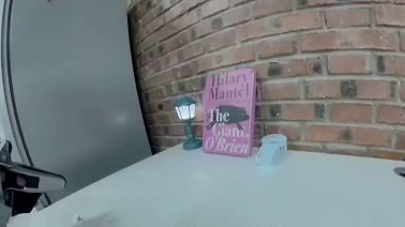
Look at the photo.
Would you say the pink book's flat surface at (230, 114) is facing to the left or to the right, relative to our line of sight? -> left
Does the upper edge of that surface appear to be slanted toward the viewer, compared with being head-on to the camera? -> no
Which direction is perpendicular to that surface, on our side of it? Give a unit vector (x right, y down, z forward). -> x=-0.66, y=-0.14, z=-0.73
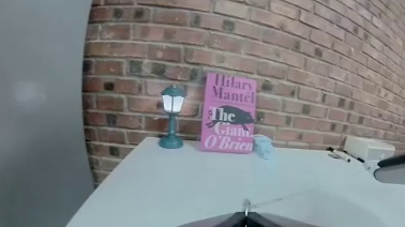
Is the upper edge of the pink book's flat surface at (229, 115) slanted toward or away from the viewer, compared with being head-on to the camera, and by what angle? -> away by 8 degrees
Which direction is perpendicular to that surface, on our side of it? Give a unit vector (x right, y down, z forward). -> x=0.04, y=-0.14, z=-0.99
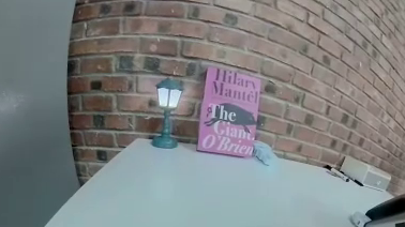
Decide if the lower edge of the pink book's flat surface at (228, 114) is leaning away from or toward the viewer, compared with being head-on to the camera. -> toward
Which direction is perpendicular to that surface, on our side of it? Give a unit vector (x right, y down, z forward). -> x=0.15, y=-0.25, z=-0.96
